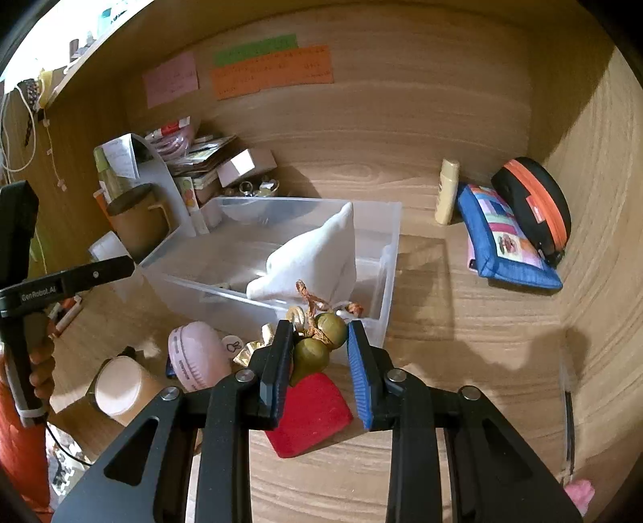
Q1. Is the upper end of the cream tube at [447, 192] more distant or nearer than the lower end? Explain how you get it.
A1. Ends: upper [451, 160]; lower [441, 224]
Axis, lower to upper (right, down, forward): x=-0.11, y=-0.74, z=-0.66
Result: Nearer.

